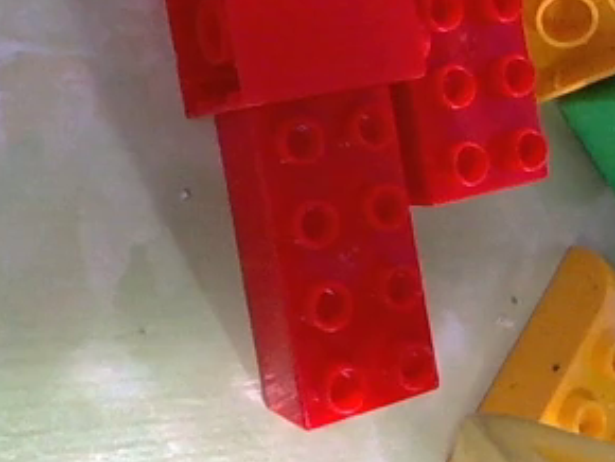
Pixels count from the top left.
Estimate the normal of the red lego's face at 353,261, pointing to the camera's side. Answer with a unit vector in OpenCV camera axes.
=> [0.40, 0.07, -0.91]
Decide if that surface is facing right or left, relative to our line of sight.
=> right
